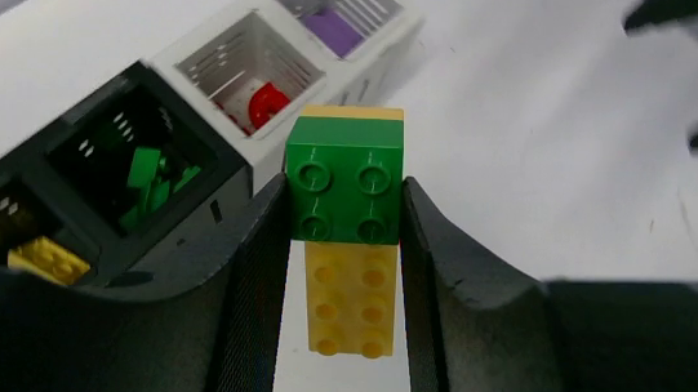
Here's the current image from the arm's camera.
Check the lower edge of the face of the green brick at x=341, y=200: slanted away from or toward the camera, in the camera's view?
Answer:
away from the camera
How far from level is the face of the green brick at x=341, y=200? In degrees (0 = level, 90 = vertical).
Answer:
45 deg
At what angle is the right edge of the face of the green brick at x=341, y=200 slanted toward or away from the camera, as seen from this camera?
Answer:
5 deg toward the camera
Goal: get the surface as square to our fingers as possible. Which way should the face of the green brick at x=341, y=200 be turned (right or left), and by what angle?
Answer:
turn it 2 deg right
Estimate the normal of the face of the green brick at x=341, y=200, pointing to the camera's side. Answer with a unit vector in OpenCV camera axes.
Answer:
[-0.07, 0.45, -0.89]
